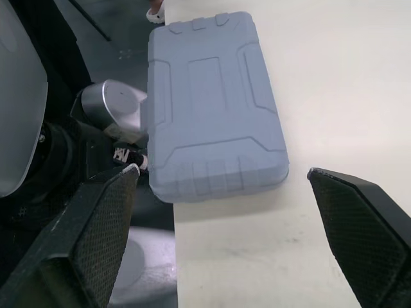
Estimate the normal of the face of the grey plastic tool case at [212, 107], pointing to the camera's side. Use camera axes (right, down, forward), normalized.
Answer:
x=-0.16, y=-0.37, z=-0.92
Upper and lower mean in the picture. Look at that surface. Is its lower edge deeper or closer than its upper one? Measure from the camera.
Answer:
Closer.
